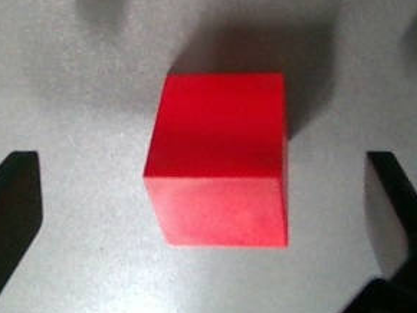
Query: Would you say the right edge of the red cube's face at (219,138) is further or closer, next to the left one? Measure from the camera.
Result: closer
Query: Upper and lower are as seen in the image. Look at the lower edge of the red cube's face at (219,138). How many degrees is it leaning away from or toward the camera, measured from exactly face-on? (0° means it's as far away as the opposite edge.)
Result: toward by 37 deg
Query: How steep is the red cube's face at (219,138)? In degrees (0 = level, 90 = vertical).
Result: 89 deg
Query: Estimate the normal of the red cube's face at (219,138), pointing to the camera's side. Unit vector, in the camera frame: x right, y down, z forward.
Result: [-0.15, -0.57, -0.81]
